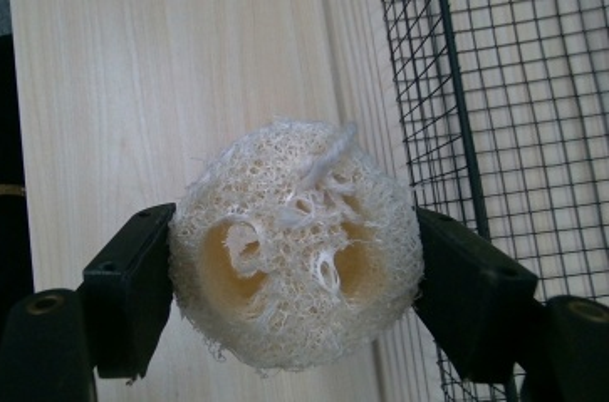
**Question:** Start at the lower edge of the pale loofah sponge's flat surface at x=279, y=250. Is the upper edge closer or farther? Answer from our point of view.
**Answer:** closer

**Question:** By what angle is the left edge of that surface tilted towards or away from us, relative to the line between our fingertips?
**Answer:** 6 degrees away from us

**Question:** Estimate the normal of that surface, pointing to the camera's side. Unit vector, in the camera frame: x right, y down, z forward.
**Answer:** (0.03, 0.17, -0.98)

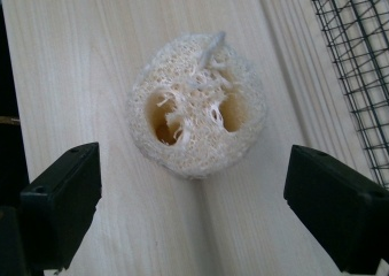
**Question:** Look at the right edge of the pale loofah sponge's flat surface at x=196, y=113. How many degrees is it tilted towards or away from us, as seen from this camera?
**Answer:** 3 degrees away from us

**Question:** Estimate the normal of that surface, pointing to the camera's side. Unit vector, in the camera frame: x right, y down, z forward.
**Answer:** (0.04, 0.06, -1.00)

